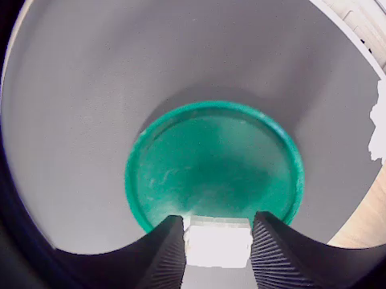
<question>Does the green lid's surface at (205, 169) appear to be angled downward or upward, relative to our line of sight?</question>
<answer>down</answer>
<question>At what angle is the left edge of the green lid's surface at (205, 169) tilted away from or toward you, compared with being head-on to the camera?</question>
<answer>1 degree away</answer>
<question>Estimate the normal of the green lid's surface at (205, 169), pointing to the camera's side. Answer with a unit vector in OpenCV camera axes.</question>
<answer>(-0.07, 0.15, -0.99)</answer>
